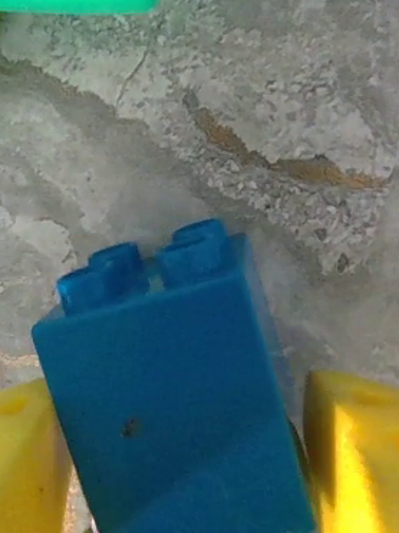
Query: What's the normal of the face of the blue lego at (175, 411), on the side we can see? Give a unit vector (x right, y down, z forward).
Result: (-0.06, 0.28, -0.96)
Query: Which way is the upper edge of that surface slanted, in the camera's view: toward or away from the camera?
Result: Toward the camera.
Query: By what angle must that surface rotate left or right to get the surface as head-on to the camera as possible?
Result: Turn it 6 deg right.
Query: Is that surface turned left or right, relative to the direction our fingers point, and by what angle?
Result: 5 deg left.
